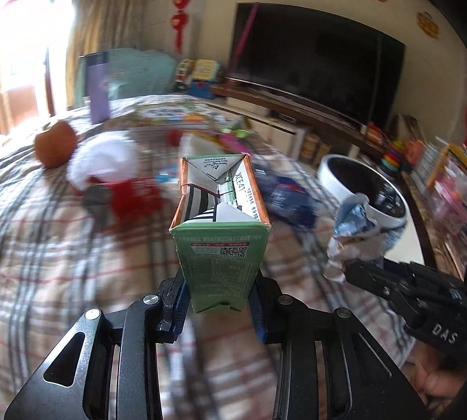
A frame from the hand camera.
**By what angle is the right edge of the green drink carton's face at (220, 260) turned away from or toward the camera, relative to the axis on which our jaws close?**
toward the camera by 3 degrees

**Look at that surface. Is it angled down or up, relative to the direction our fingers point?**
down

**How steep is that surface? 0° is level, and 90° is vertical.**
90 degrees

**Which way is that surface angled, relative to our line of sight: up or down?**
down

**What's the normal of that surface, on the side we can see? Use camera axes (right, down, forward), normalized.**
[0.01, 0.67, -0.74]

